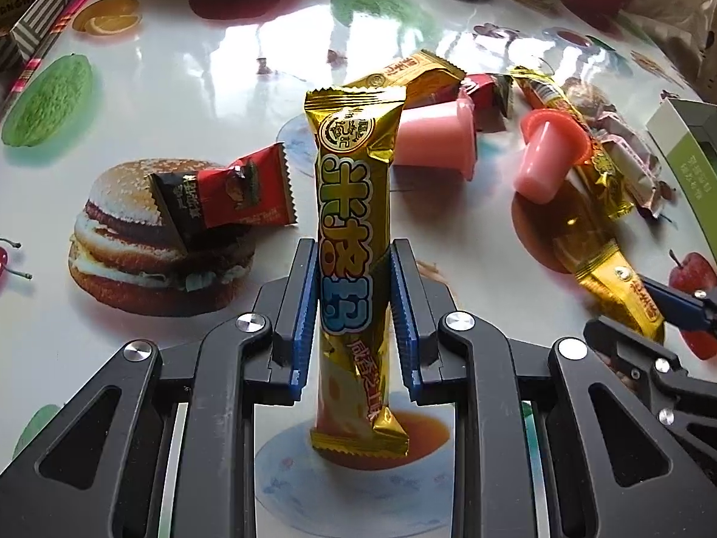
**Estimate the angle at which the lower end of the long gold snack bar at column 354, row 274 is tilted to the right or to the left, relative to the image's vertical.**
1 deg to the right

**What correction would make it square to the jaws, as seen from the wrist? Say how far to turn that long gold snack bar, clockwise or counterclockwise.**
turn it 1 deg clockwise

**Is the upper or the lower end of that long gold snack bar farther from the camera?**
the lower end

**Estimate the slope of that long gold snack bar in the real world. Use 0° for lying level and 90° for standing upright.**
33 deg

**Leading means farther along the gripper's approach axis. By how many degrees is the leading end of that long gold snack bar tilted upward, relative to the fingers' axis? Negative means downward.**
70

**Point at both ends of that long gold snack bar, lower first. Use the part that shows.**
column 355, row 458 and column 351, row 87

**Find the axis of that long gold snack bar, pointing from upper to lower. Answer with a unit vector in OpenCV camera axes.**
(0.01, 0.98, 0.21)

